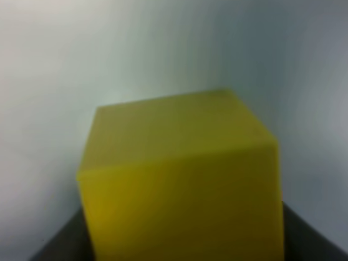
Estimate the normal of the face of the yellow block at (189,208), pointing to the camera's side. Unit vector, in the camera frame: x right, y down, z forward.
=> [0.11, 0.34, -0.93]
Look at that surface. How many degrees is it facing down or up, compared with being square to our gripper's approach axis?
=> up by 6 degrees
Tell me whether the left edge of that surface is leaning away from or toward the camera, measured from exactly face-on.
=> toward
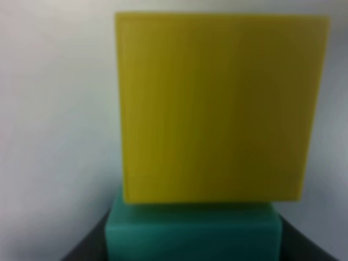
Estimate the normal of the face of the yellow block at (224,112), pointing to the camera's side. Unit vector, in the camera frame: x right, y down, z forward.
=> [0.05, 0.39, -0.92]
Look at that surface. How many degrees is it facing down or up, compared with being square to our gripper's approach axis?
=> 0 degrees
